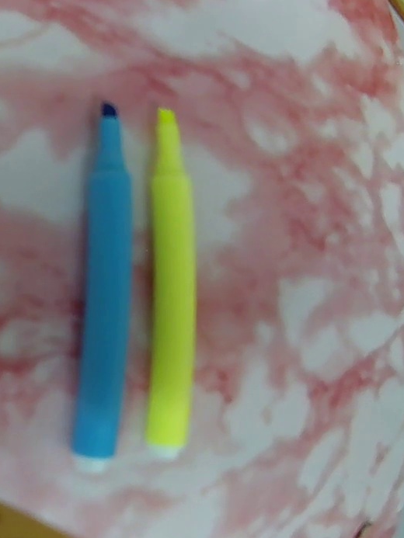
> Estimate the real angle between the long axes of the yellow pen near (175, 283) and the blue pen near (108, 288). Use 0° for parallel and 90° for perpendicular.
3°
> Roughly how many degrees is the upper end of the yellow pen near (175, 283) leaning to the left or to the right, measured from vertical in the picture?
0°
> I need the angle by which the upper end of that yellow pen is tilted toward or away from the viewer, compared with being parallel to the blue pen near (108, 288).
Toward by 1°
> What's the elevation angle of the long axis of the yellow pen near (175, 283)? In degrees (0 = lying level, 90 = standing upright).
2°
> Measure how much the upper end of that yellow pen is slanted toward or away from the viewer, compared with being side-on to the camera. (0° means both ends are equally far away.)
Away by 4°
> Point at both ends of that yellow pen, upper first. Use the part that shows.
(163, 108) and (163, 457)
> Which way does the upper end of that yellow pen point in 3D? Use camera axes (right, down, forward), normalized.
[-0.02, -1.00, 0.08]
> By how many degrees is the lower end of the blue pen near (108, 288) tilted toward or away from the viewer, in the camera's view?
Toward by 4°
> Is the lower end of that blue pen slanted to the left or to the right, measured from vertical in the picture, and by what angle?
Left by 3°
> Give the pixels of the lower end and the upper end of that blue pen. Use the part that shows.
(89, 470) and (108, 103)
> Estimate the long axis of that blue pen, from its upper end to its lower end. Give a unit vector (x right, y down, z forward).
[-0.02, 0.99, -0.10]
